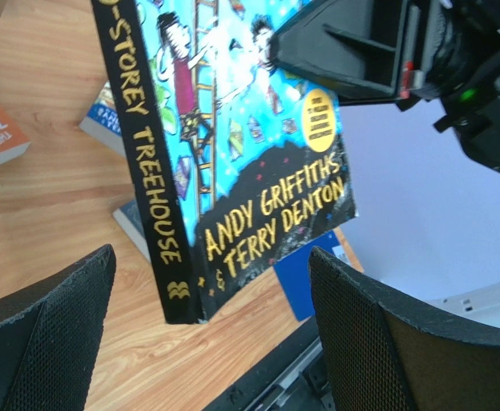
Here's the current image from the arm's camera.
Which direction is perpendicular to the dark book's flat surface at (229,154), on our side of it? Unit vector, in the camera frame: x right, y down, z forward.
(0.77, -0.03, -0.64)
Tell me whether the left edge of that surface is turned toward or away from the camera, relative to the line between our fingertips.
Toward the camera.
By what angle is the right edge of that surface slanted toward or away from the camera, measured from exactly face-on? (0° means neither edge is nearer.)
Away from the camera by 48 degrees.
